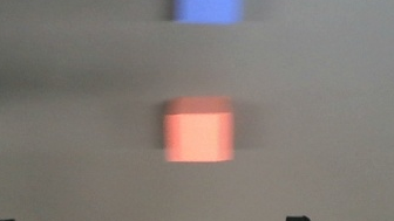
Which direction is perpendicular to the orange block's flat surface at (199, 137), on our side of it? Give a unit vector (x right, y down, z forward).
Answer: (-0.05, 0.37, -0.93)
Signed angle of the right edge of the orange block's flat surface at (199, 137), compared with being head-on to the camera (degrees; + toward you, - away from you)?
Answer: 2
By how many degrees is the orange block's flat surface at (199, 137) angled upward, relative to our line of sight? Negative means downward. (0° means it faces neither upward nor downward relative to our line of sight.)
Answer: -25
